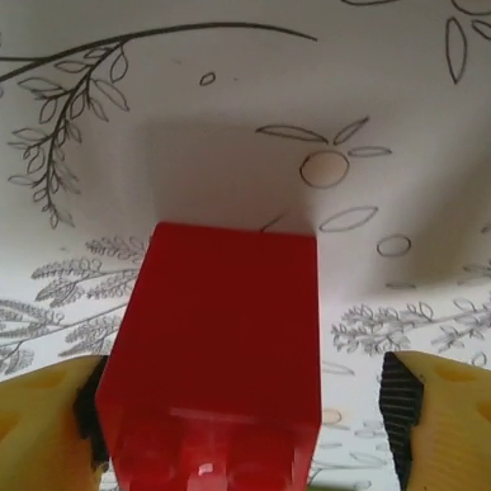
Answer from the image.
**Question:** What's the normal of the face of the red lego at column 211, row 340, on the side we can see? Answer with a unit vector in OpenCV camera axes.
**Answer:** x=0.04, y=-0.70, z=-0.71

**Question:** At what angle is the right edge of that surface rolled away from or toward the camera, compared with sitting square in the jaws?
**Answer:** away by 3 deg

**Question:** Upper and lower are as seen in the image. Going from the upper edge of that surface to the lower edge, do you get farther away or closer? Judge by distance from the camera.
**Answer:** closer

